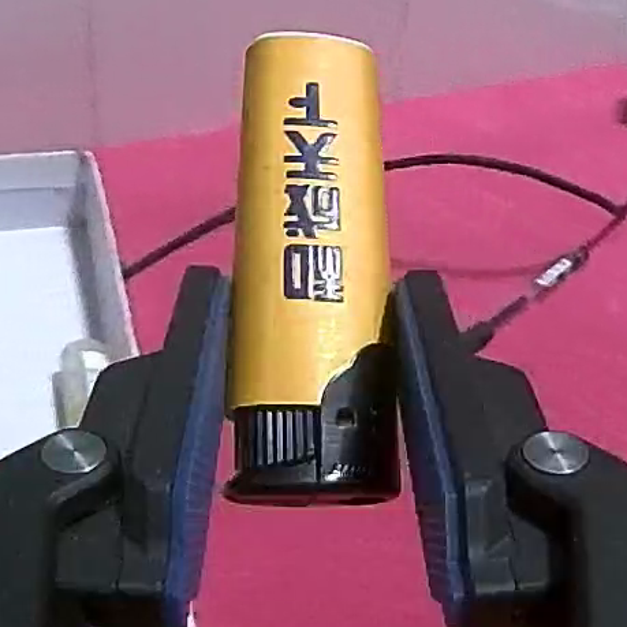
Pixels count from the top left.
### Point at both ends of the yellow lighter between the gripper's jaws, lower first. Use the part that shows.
(314, 504) and (305, 33)

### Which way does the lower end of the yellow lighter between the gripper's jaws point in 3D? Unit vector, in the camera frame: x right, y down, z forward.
x=0.02, y=0.93, z=-0.38

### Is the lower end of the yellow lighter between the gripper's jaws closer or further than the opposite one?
closer

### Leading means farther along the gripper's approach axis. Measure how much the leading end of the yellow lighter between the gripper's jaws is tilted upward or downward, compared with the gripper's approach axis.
38° up

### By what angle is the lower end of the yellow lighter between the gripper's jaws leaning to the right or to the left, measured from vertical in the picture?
1° right

